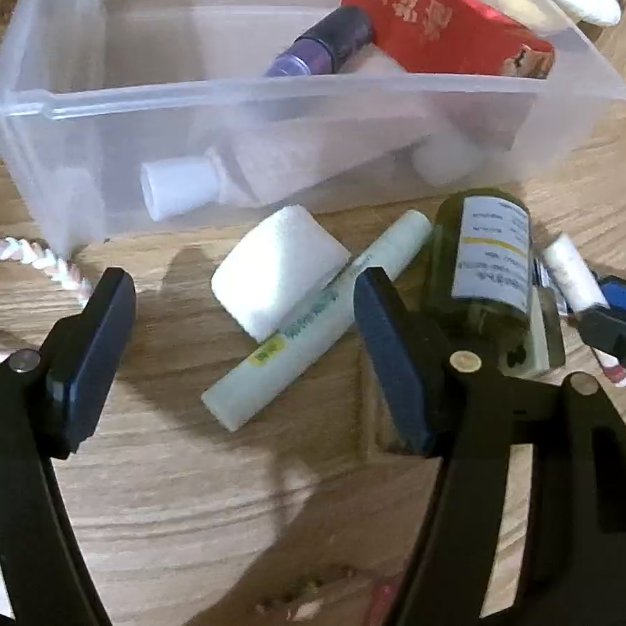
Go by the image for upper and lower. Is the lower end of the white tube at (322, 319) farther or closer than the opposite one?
Closer.
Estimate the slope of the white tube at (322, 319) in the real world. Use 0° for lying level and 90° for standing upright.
2 degrees.
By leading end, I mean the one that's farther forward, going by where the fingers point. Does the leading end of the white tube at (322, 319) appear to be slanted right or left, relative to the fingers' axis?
Right.
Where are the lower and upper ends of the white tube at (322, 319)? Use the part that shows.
(216, 418) and (419, 211)
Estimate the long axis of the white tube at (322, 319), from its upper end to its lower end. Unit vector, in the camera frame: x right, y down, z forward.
[-0.63, 0.64, -0.43]
